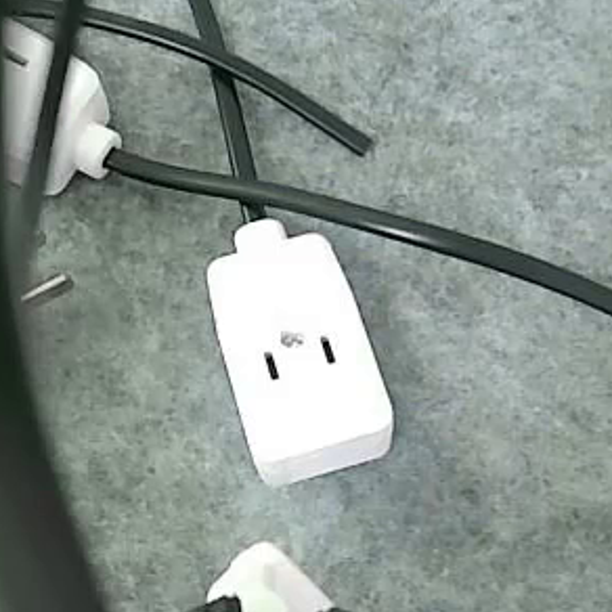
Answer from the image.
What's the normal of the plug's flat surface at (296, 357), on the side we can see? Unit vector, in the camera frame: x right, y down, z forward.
[-0.10, -0.41, -0.91]
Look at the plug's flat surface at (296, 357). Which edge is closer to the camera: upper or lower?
The lower edge.
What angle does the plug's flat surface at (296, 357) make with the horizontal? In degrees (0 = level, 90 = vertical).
8°.
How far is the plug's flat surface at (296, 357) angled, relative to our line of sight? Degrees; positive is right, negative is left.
-7
